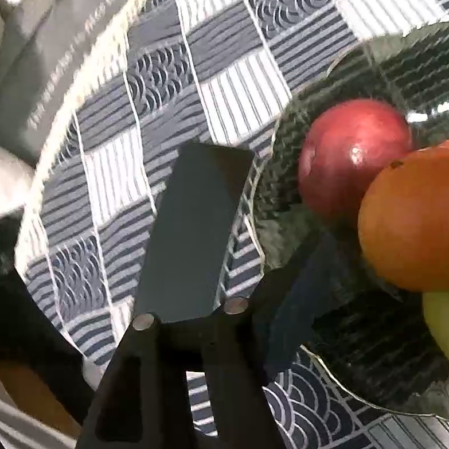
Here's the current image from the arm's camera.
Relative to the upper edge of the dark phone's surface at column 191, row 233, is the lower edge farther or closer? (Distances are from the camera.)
closer

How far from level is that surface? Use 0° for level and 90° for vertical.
1 degree

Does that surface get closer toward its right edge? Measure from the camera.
yes

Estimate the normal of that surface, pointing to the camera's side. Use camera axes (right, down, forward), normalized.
[-0.44, -0.33, -0.84]

